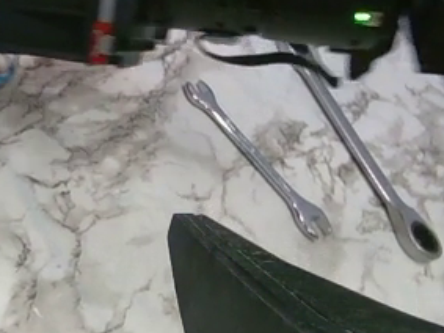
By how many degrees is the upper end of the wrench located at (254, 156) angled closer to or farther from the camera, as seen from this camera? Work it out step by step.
Ends: upper (187, 82); lower (325, 236)
Axis, lower to upper (right, down, forward): [-0.64, -0.77, 0.01]
Result: Closer by 1°.
